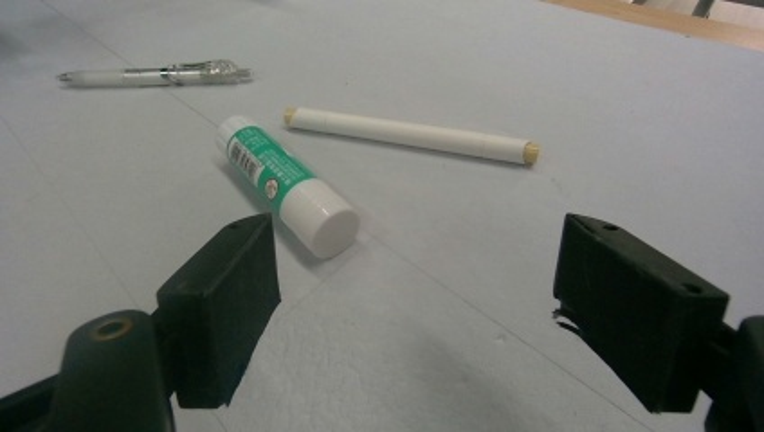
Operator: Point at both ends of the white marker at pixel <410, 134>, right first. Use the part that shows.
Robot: <538, 154> and <285, 114>
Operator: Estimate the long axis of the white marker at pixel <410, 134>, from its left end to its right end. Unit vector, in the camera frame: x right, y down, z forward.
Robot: (0.95, 0.20, -0.24)
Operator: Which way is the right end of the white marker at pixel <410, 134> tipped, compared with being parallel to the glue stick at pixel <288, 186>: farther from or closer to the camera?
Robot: farther
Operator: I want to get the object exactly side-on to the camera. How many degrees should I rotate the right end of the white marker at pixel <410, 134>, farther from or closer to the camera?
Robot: turn it farther from the camera by 13°
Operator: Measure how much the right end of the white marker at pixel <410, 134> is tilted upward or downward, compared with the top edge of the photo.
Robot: down by 9°
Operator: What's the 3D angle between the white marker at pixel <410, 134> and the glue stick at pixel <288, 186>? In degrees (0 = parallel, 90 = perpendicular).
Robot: 31°
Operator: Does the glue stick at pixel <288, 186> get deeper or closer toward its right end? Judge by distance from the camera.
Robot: closer
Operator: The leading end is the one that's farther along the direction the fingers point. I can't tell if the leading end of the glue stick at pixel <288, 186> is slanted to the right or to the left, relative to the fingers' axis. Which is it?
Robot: left
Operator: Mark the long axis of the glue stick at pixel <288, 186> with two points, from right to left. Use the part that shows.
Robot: <348, 246> and <223, 122>
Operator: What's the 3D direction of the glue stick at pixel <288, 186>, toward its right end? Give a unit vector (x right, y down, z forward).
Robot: (0.65, 0.57, -0.50)
